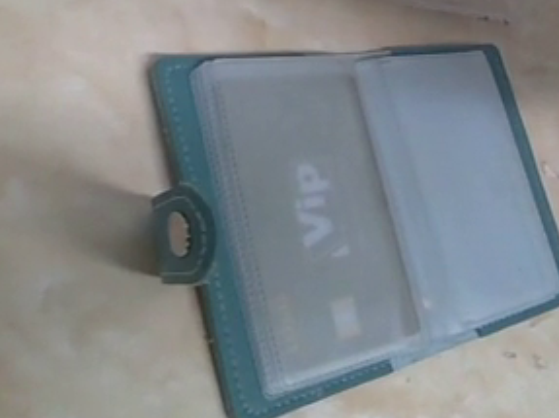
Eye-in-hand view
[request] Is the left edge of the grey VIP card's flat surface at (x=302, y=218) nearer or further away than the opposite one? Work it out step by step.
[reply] Normal (right, down, forward): [0.54, -0.22, -0.82]
Result: Nearer.
